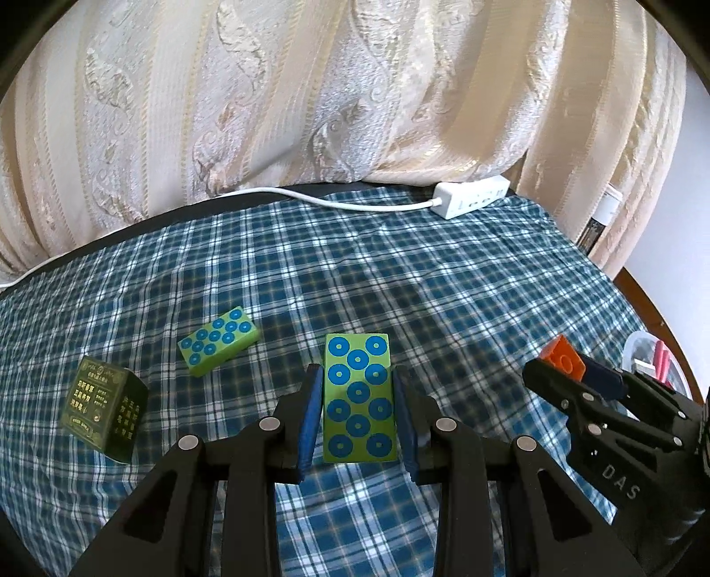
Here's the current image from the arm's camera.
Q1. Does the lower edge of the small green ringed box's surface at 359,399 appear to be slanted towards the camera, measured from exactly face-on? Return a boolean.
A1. True

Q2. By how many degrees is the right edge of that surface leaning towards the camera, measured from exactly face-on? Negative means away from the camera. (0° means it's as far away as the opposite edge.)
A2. -2

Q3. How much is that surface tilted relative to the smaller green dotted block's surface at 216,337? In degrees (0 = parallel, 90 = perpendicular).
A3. 10°.

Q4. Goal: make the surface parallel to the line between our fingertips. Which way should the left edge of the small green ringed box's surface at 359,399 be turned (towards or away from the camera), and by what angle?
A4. Turn it 1° away from the camera.

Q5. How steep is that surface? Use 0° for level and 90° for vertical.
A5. 10°.

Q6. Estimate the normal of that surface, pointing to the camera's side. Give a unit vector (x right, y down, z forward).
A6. [0.03, -0.57, -0.82]

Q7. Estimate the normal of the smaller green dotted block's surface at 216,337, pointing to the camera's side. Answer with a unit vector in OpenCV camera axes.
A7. [0.08, -0.69, -0.72]

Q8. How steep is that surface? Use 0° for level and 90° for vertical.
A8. 0°.

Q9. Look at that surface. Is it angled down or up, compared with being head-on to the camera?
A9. Up.

